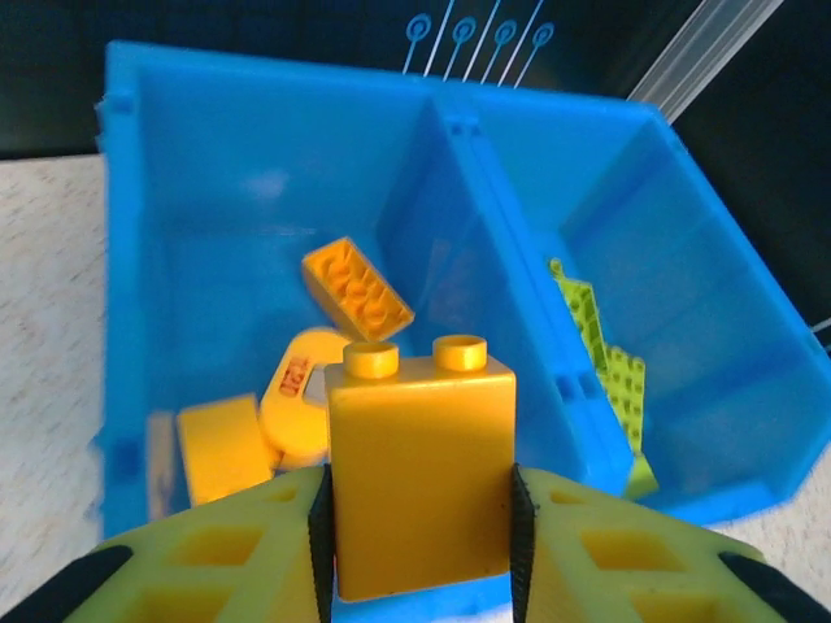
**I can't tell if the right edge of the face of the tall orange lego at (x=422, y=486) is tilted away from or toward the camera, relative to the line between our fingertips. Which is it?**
away from the camera

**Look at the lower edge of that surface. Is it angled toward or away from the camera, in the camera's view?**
away from the camera

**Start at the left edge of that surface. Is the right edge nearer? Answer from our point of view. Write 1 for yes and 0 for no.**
0

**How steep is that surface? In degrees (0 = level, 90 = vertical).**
40°

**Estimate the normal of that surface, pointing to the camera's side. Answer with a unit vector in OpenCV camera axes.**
(0.17, 0.16, -0.97)

